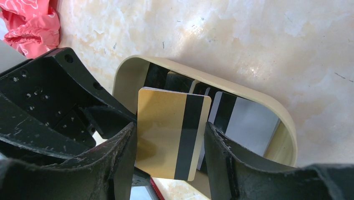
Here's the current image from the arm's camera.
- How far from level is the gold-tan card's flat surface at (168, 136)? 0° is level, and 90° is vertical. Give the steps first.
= Normal (right, down, forward): [0.01, 0.37, -0.93]
Up: [-0.56, 0.14, -0.82]
Result: 36°.
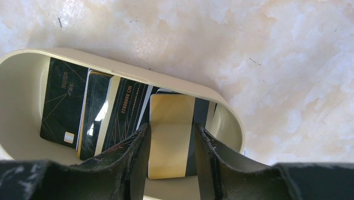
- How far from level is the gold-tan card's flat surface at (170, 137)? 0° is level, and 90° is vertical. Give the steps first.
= Normal (right, down, forward): [0.11, 0.35, -0.93]
Up: [-0.01, 0.32, -0.95]
Result: 7°.
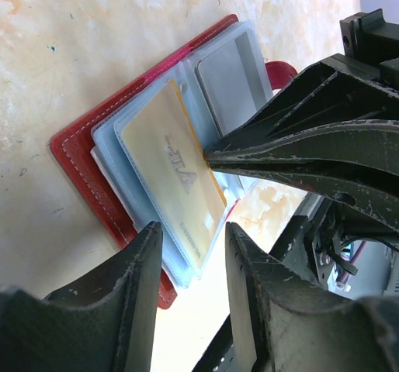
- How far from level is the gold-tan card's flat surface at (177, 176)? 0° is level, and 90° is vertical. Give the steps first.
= Normal (right, down, forward): [0.84, -0.02, -0.55]
Up: [0.79, 0.03, -0.61]
Result: 5°.
